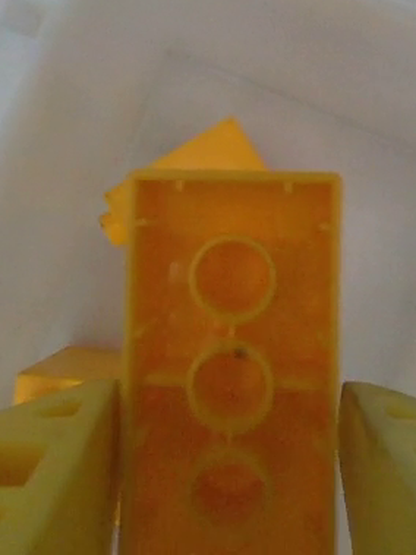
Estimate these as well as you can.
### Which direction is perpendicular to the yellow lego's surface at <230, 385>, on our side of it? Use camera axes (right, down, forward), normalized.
[-0.01, 0.06, -1.00]

